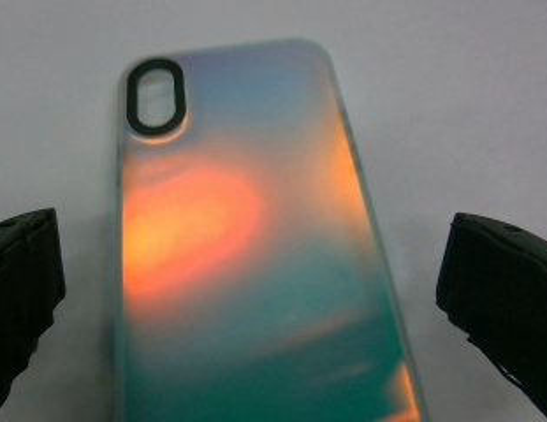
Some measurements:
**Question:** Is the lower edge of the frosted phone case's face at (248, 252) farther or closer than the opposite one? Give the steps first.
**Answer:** Normal (right, down, forward): [0.09, -0.36, -0.93]
Result: closer

